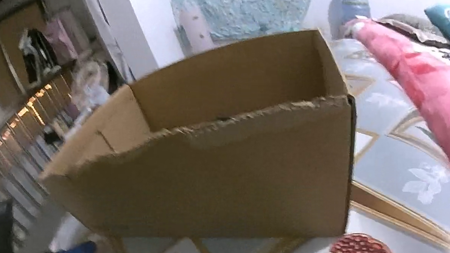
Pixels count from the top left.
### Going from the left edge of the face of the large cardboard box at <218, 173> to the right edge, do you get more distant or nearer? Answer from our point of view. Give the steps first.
Normal (right, down, forward): x=-0.23, y=0.59, z=-0.78
Result: nearer

